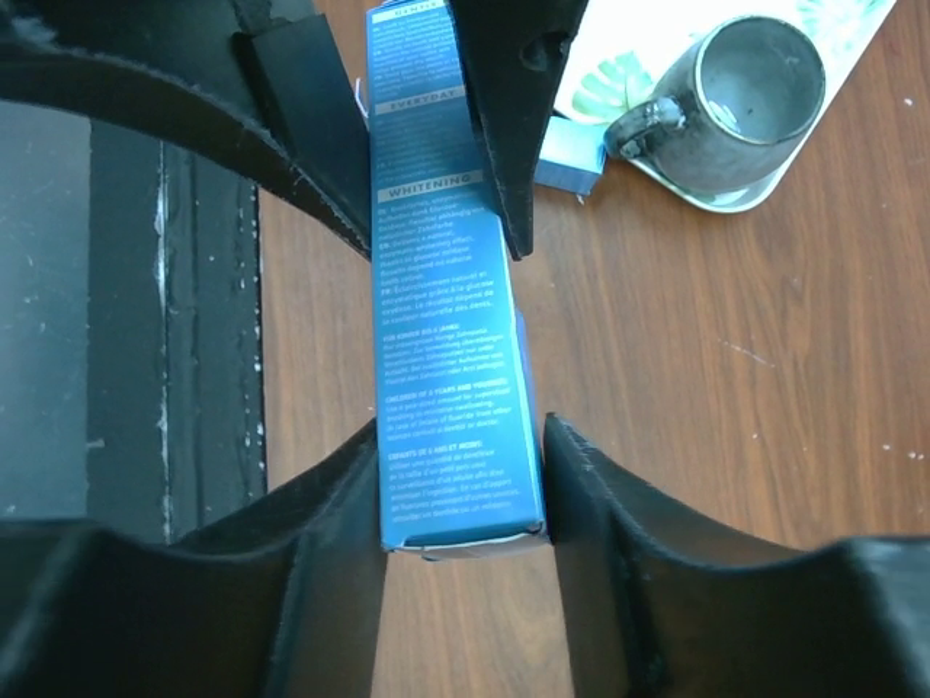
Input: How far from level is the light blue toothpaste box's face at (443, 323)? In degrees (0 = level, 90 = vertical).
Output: 21 degrees
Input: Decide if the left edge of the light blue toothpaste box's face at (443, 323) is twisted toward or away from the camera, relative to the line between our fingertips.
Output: away
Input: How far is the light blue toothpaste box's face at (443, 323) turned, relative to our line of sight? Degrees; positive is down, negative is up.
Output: -26
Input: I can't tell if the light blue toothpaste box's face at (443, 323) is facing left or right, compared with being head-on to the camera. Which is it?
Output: left
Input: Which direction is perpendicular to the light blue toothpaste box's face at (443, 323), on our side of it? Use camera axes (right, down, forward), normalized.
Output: [-0.19, -0.39, -0.90]
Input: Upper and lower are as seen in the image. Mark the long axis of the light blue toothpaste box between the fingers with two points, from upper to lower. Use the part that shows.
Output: (403, 2) and (477, 557)
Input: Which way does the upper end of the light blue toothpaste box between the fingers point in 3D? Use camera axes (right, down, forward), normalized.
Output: [-0.13, -0.90, 0.41]
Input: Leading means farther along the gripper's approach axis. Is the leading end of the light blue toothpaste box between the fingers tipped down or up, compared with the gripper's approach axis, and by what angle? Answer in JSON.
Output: {"direction": "up", "degrees": 16}
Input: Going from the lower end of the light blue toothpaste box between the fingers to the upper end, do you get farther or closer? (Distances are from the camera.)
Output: farther
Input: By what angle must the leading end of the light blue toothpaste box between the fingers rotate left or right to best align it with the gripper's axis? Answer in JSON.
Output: {"turn": "right", "degrees": 8}
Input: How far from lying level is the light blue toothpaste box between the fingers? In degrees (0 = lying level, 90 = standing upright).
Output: 18 degrees
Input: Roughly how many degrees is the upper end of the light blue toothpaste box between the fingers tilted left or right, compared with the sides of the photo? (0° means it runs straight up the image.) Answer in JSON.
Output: {"direction": "left", "degrees": 8}
